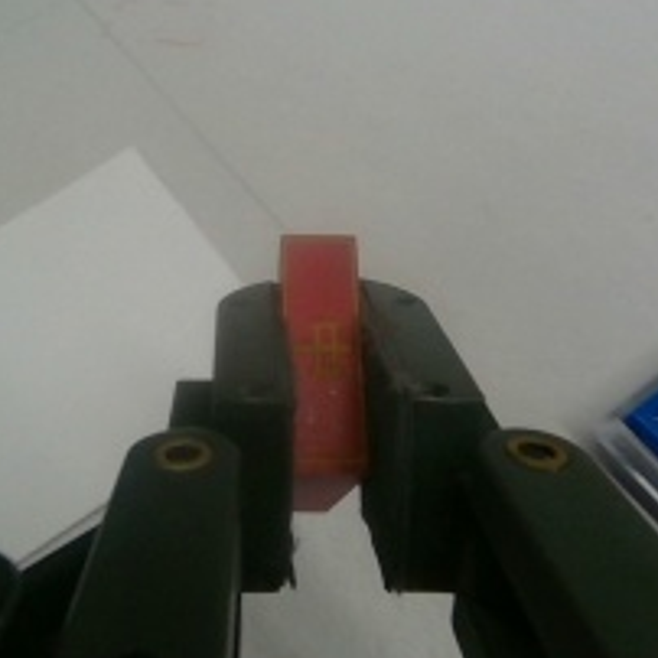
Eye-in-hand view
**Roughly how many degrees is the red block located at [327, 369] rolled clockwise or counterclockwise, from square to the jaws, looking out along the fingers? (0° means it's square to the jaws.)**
0 deg

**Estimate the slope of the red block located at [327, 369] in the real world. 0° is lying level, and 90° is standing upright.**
4 deg

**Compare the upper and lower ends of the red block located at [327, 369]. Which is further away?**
the upper end

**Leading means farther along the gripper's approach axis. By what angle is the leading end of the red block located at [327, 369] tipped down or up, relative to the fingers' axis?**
up by 46 deg

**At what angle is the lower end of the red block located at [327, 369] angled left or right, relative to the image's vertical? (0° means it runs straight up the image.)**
right by 2 deg

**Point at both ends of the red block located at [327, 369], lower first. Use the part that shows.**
[332, 509] and [321, 234]

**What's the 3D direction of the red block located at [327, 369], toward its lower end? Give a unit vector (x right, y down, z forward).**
x=0.04, y=0.92, z=-0.40

